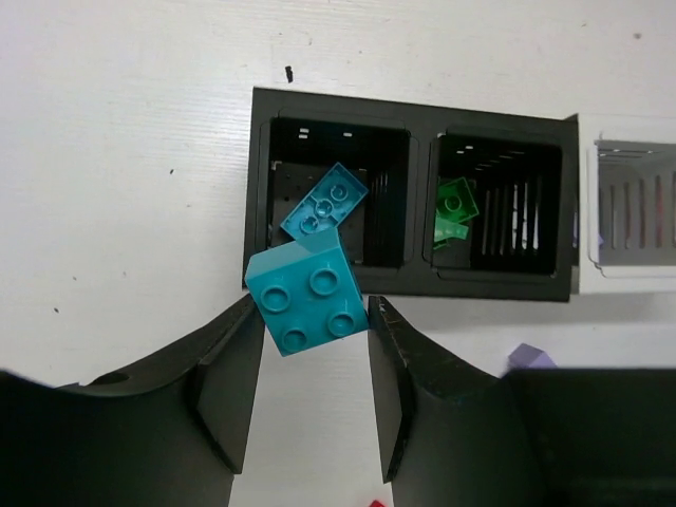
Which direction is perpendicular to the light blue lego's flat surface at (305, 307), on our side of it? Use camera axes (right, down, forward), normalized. (0.05, 0.30, -0.95)
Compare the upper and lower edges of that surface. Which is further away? The lower edge
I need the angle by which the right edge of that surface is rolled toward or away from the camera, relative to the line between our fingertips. Away from the camera by 2°
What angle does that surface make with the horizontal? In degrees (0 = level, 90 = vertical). 18°
